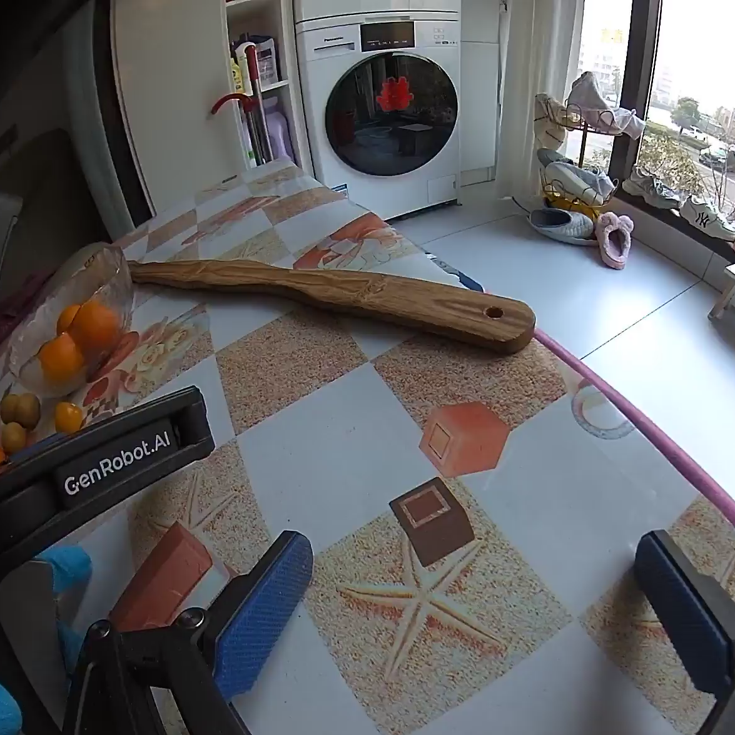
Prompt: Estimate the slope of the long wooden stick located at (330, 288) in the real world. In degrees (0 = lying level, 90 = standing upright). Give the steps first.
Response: Ends: right (533, 331); left (128, 270)
Axis, left to right (right, down, forward): (0.85, 0.24, -0.48)
Up: (-0.22, -0.68, -0.70)
Result: 1°.

